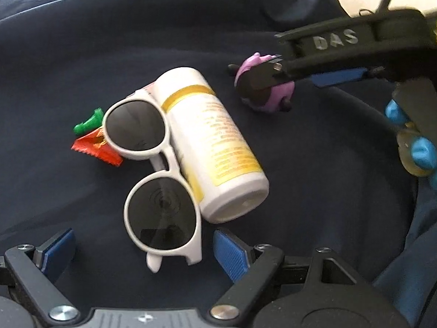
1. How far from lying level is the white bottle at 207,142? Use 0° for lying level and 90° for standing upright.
0 degrees.
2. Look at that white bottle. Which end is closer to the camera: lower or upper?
Lower.
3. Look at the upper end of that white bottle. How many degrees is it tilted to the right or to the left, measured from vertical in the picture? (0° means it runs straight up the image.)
Left by 26 degrees.
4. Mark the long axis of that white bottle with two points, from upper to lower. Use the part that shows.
169,70 and 242,215
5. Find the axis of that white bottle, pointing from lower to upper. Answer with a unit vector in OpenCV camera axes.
(-0.39, -0.81, 0.43)
